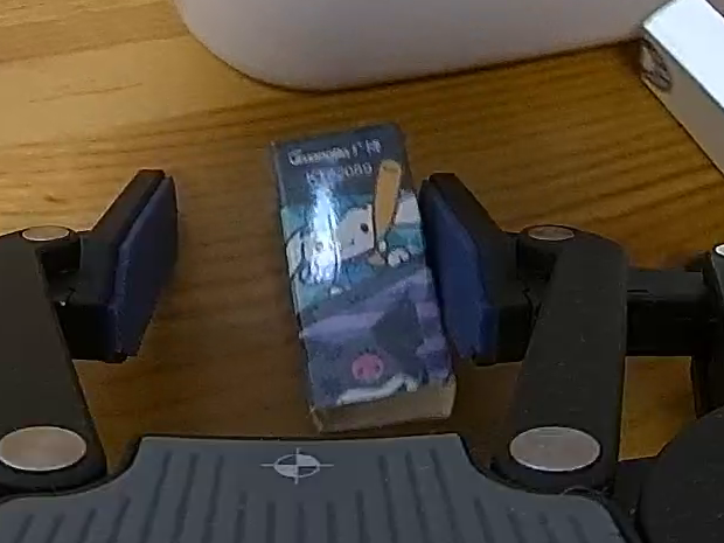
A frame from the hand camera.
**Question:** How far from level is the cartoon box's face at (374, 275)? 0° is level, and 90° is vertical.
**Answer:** 6 degrees

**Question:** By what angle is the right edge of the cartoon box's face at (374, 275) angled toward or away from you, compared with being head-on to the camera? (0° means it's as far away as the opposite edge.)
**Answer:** away from me by 4 degrees

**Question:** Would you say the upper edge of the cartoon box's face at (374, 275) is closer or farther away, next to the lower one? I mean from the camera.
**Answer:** farther away

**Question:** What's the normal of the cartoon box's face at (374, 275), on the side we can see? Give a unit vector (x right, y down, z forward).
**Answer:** [0.05, -0.28, -0.96]

